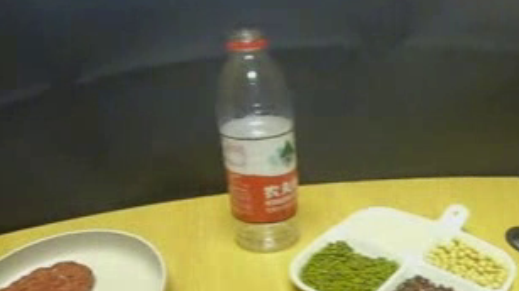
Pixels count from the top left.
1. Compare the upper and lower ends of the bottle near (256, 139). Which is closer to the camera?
The upper end
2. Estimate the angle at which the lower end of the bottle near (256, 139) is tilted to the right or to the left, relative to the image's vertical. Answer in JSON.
{"direction": "right", "degrees": 6}
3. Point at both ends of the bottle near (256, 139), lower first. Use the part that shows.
(267, 251) and (243, 29)
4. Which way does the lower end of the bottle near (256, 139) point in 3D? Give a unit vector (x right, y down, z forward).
x=0.07, y=0.98, z=0.19
